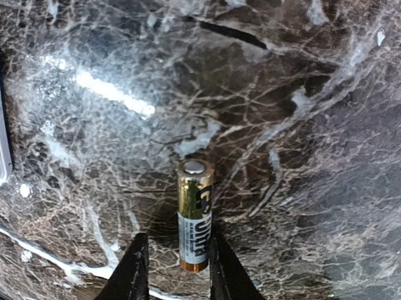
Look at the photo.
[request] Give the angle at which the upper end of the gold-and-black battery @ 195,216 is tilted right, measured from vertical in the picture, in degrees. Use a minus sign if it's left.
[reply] 2
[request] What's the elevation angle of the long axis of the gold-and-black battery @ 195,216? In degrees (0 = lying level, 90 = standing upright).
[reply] 2°.
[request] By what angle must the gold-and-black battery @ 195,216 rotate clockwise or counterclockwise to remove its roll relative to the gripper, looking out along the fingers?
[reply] 0°.
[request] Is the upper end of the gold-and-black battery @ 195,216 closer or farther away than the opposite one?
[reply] Closer.
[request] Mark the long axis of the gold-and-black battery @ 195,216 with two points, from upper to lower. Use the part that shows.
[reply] 197,160 and 193,271
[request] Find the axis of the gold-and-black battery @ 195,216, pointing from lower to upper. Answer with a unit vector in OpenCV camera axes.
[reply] [0.03, -0.88, -0.48]
